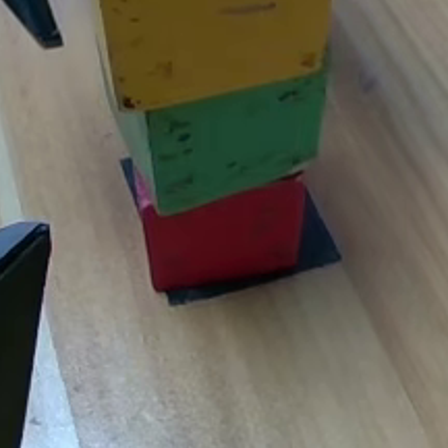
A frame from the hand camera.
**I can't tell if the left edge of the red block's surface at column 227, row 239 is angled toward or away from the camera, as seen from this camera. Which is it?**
toward

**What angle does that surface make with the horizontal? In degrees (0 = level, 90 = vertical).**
89 degrees

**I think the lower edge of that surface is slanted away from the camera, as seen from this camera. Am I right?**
yes

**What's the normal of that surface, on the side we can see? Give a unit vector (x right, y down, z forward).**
(0.20, 0.79, -0.58)

